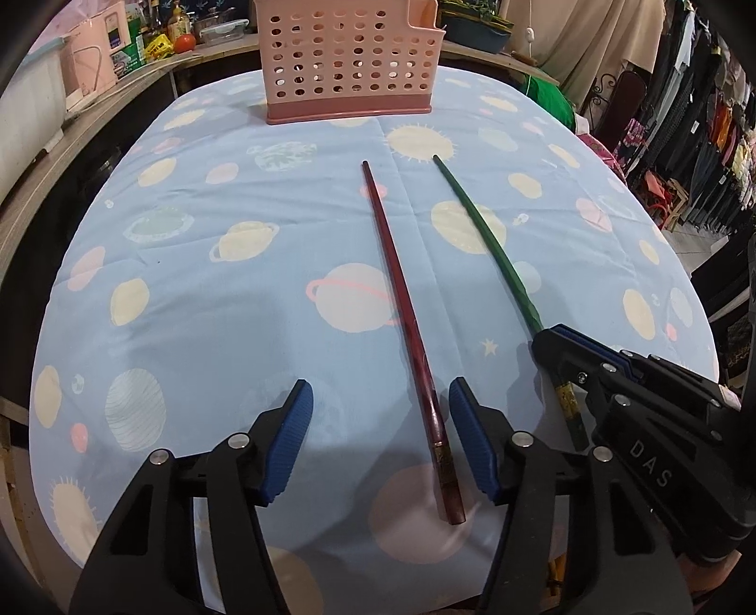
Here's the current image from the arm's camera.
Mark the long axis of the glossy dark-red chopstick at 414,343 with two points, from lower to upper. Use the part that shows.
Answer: 456,525 and 363,161
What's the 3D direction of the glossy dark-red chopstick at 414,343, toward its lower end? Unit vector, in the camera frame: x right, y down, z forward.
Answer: x=0.19, y=0.87, z=-0.47
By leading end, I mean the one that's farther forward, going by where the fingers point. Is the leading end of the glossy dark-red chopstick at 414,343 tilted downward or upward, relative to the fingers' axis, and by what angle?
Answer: 46° up
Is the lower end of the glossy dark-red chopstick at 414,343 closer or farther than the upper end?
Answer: Closer
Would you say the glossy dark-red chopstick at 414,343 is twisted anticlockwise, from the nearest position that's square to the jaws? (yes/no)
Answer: Yes
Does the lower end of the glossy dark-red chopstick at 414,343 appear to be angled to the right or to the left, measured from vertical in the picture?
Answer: Right
